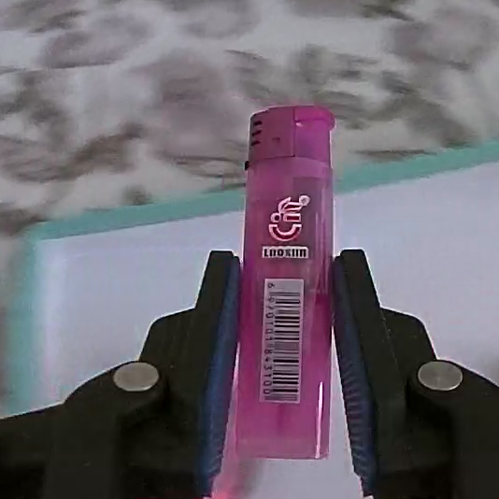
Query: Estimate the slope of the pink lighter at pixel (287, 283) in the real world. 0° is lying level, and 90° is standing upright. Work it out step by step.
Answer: Ends: upper (292, 106); lower (281, 458)
Axis, lower to upper (right, down, forward): x=0.04, y=-0.99, z=0.10
Up: x=-0.13, y=-0.40, z=-0.91
Result: 18 degrees
